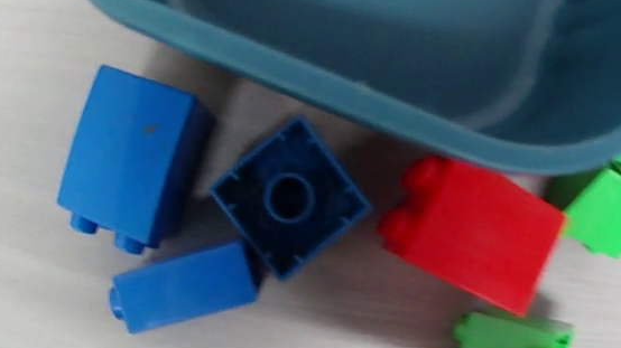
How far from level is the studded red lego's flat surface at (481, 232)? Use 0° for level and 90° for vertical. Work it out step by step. Normal (right, down, forward): [0.03, -0.05, -1.00]
Up: [0.06, -0.07, -1.00]
Result: 2°.
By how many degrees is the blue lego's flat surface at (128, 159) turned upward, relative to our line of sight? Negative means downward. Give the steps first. Normal (right, down, forward): [0.06, -0.09, -0.99]
Result: 7
